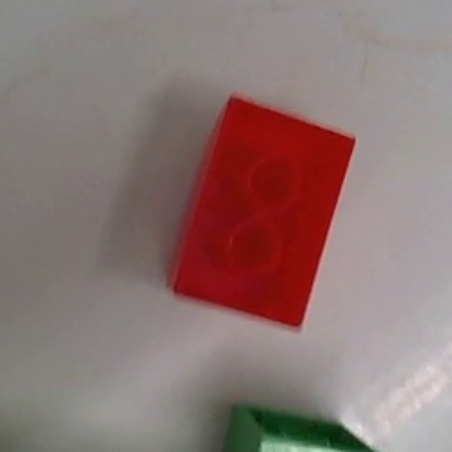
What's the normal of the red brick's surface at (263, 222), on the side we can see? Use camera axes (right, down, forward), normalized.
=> [0.13, 0.07, -0.99]
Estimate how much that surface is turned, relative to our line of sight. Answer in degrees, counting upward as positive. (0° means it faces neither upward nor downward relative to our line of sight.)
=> -4
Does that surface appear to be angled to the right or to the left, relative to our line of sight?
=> Right.
